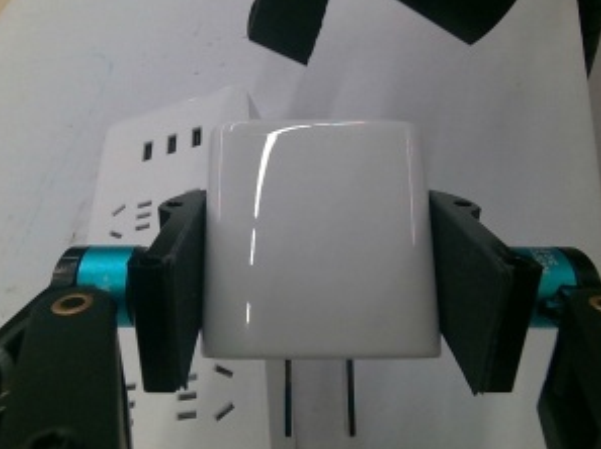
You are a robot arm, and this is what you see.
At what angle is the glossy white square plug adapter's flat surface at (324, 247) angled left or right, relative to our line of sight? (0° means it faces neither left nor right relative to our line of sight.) Right by 4°
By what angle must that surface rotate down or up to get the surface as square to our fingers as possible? Turn it down by 33°
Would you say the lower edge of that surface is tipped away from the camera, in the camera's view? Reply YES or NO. NO
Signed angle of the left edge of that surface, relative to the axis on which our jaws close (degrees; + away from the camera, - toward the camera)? 2
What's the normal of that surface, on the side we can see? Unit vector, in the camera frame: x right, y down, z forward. (0.02, -0.27, -0.96)
